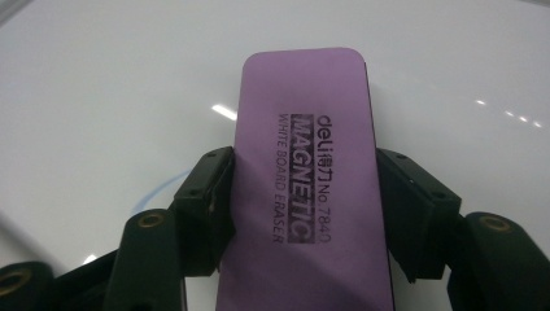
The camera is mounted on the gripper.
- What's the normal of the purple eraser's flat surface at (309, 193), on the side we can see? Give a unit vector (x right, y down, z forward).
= [-0.12, -0.35, -0.93]
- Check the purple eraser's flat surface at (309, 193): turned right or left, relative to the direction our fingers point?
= left
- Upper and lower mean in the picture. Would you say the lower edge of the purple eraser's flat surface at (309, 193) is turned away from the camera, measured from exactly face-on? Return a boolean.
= false
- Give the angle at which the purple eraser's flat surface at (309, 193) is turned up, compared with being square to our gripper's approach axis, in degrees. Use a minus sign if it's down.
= 38
